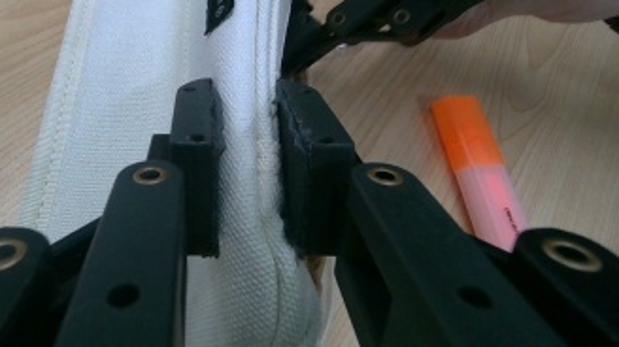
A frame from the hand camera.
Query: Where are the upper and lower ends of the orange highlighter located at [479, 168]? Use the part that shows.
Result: [452, 94] and [508, 250]
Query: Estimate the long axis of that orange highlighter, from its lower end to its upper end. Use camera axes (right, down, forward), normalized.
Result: [-0.14, -0.94, 0.31]
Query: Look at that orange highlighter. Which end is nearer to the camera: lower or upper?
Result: The lower end.
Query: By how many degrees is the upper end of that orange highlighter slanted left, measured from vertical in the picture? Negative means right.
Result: 20
